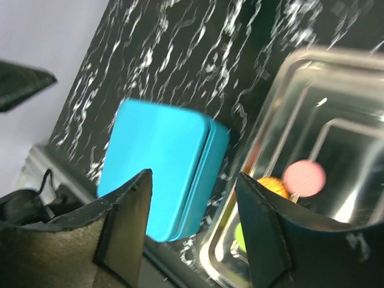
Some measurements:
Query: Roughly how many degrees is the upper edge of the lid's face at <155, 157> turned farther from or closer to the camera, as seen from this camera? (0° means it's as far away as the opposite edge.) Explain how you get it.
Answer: Normal (right, down, forward): x=-0.54, y=-0.20, z=-0.82
Result: 12° farther from the camera.
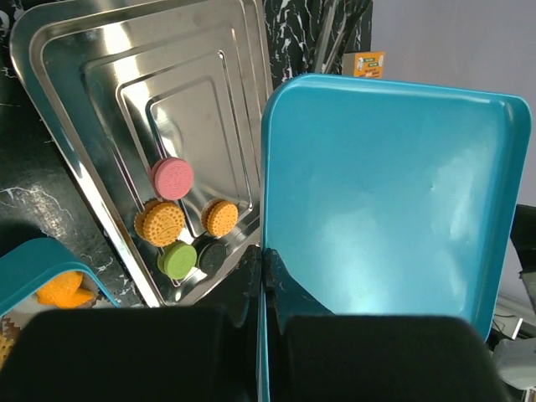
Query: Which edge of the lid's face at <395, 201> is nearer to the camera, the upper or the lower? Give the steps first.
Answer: Normal (right, down, forward): x=0.37, y=0.22, z=-0.90
Result: The upper edge.
